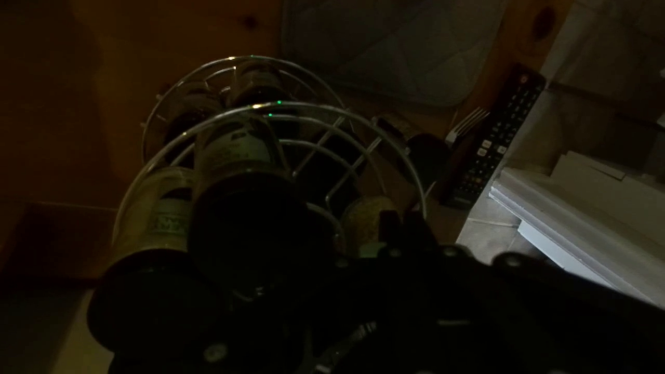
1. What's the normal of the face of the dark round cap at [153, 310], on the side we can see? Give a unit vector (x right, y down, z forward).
[0.31, 0.38, -0.87]
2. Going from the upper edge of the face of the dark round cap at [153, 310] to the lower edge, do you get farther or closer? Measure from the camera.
Farther
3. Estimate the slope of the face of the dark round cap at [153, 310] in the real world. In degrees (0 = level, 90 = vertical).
5 degrees
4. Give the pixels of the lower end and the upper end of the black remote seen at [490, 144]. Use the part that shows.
[453, 211] and [532, 69]
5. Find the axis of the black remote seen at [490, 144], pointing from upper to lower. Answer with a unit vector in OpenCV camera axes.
[-0.35, 0.87, 0.36]
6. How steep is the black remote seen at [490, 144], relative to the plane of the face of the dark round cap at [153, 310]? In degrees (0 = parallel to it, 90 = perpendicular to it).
5 degrees
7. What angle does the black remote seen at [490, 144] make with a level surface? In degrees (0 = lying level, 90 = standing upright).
0 degrees
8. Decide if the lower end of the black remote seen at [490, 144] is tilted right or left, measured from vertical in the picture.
Left
